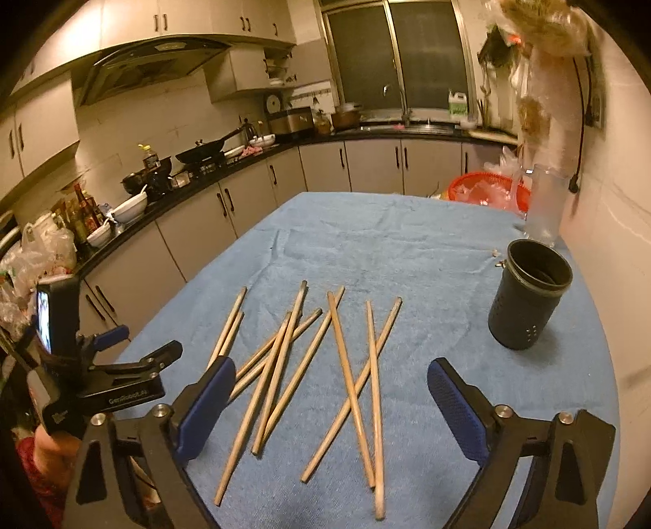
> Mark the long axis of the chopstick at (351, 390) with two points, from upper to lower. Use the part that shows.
(329, 291) and (372, 487)
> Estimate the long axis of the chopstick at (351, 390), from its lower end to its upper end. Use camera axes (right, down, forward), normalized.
(-0.13, -0.55, 0.82)
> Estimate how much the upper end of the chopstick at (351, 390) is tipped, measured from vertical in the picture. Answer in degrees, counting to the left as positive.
12
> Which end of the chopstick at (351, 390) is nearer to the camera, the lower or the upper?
lower
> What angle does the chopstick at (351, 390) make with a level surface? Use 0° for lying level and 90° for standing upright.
0 degrees
